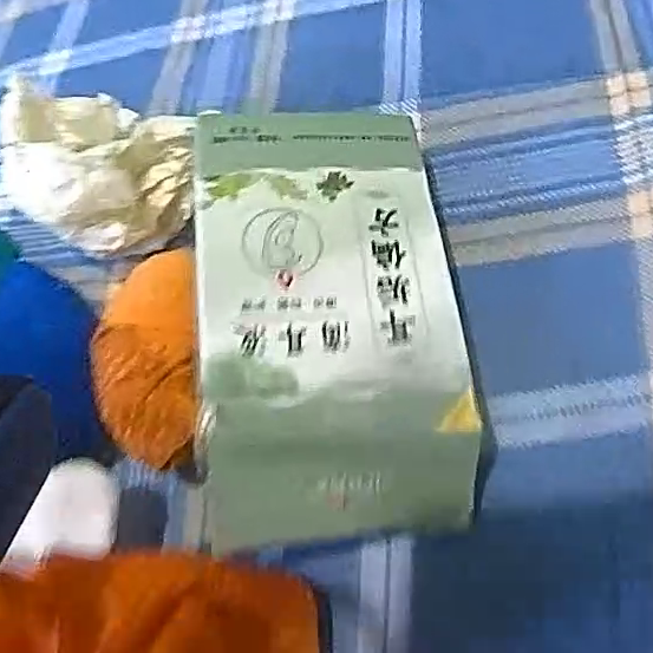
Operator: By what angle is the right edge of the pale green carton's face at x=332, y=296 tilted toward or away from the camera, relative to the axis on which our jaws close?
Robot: 12 deg away from the camera
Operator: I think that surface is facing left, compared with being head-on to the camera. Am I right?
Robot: no
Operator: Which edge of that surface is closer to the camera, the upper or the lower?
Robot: the lower edge
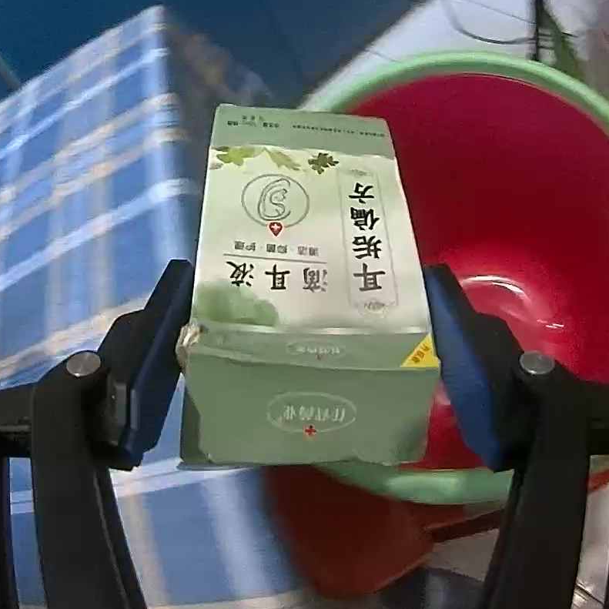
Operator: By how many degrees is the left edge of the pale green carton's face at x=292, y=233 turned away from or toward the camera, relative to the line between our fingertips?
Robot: 7 deg toward the camera
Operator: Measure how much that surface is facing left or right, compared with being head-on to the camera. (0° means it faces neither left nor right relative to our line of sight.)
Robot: 7 deg right
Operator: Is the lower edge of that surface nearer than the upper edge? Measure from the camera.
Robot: yes
